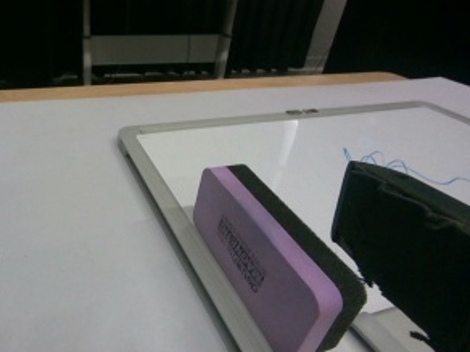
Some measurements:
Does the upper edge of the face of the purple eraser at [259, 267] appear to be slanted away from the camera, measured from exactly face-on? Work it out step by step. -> Normal (right, down, forward): (-0.84, 0.08, -0.54)
Result: nope
